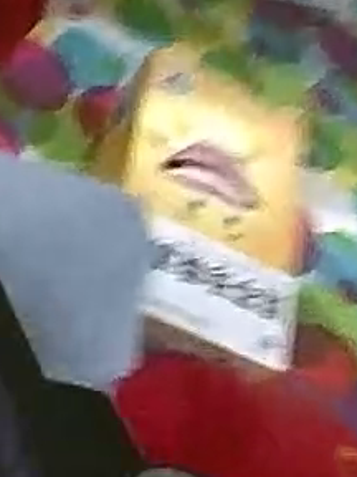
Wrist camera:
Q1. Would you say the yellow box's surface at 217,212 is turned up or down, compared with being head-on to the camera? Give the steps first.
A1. Normal (right, down, forward): [0.50, -0.52, -0.69]
Result: up

